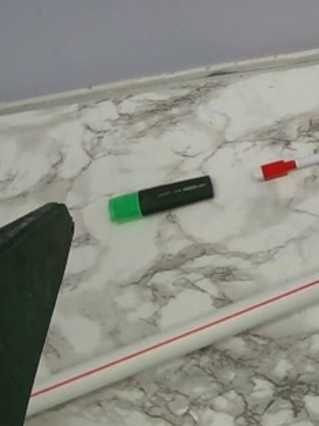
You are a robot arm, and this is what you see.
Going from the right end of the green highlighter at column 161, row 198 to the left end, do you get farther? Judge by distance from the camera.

yes

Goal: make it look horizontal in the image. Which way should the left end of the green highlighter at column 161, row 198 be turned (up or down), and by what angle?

turn it 14° up

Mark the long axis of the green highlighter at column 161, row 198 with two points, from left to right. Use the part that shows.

column 109, row 211 and column 212, row 186

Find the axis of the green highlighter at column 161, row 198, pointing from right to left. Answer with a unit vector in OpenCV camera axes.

(-0.96, 0.23, 0.16)

